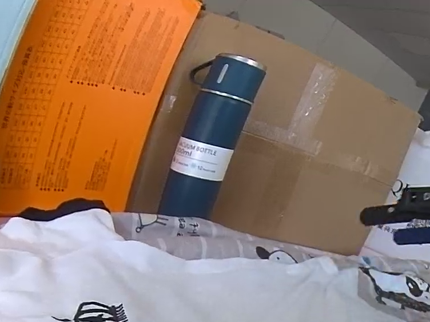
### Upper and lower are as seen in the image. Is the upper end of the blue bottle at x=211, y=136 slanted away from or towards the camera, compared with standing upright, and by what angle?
Away by 1 deg

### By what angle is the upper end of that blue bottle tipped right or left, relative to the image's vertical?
Right by 21 deg

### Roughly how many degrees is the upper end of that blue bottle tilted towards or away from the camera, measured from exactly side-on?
Towards by 1 deg

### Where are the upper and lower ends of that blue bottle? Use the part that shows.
x=245, y=56 and x=183, y=219

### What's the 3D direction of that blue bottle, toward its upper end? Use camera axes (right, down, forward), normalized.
[0.30, -0.95, -0.07]

